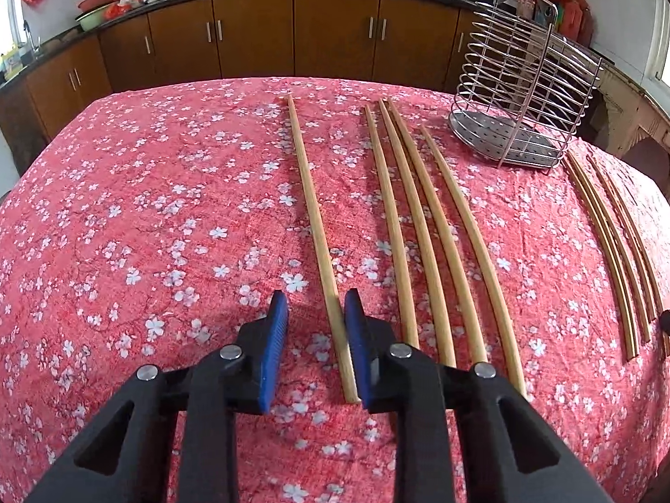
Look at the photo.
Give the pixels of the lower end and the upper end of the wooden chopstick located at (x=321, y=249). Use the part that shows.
(x=353, y=403) and (x=289, y=94)
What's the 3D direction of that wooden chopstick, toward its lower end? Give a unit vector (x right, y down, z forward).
[0.20, 0.82, -0.54]
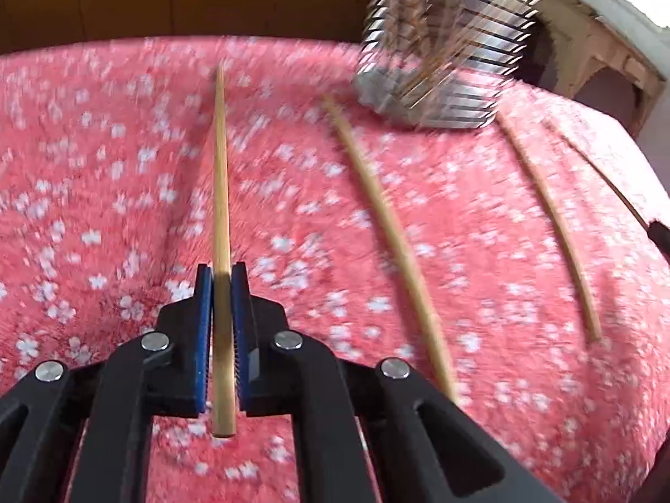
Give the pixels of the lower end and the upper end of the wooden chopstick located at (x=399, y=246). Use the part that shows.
(x=453, y=403) and (x=322, y=96)
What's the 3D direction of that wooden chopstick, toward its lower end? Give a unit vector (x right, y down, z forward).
[0.28, 0.83, -0.48]
